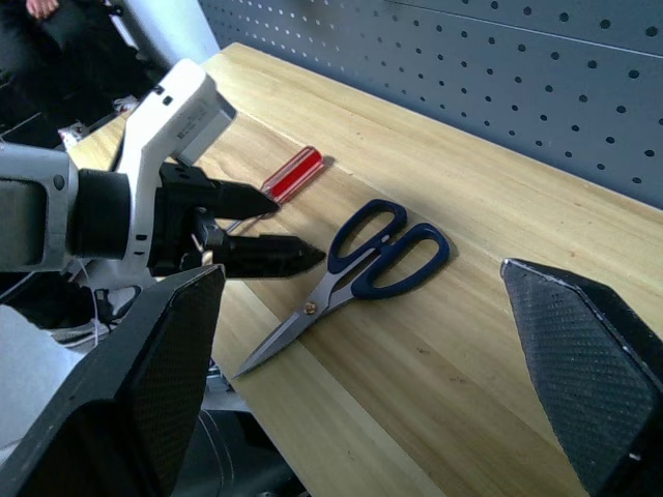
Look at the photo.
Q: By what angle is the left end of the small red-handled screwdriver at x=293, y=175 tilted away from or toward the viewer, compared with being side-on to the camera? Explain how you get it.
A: Ends: left x=267, y=198; right x=320, y=153
Axis, right to left (right, down, forward): (-0.72, 0.66, -0.21)
Result: 15 degrees toward the viewer
